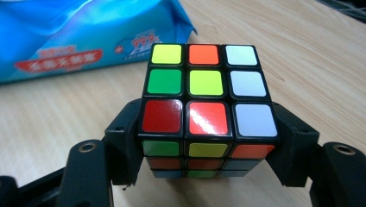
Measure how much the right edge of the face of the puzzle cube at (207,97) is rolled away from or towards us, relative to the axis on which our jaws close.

0°

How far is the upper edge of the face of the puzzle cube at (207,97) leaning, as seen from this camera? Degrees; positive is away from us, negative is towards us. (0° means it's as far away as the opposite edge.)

34

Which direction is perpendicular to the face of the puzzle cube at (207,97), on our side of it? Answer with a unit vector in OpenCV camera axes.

[0.00, -0.52, -0.85]

